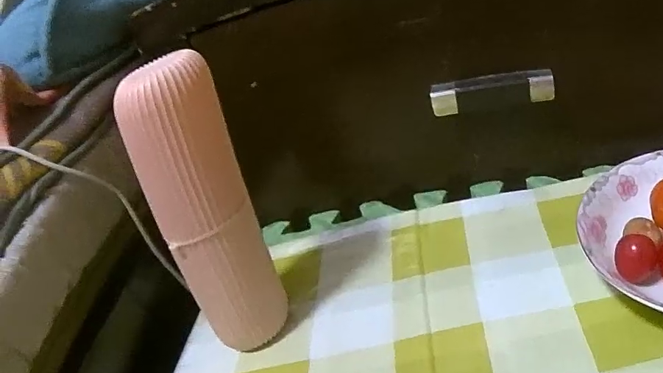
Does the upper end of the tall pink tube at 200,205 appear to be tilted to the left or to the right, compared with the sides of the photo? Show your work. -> Ends: upper 151,61; lower 266,344
Result: Left.
